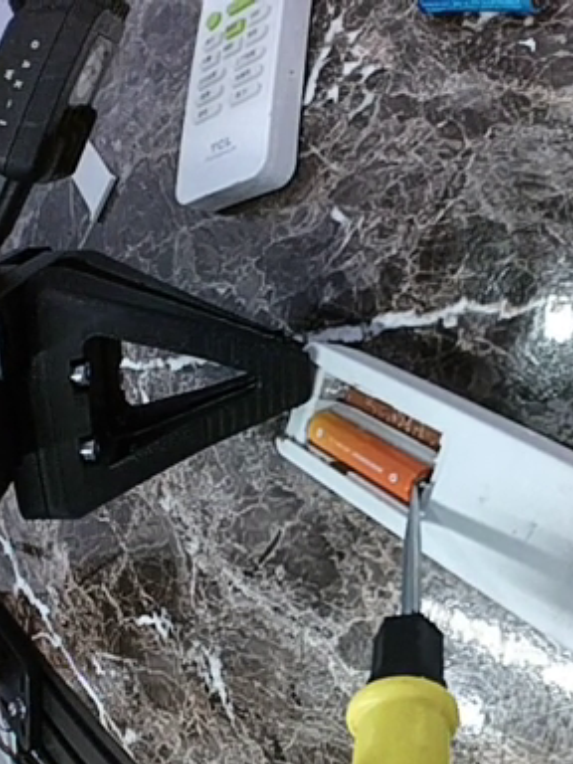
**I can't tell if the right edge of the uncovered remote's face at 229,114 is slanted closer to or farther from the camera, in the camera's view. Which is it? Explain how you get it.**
Normal (right, down, forward): (-0.72, -0.07, -0.69)
Result: closer to the camera

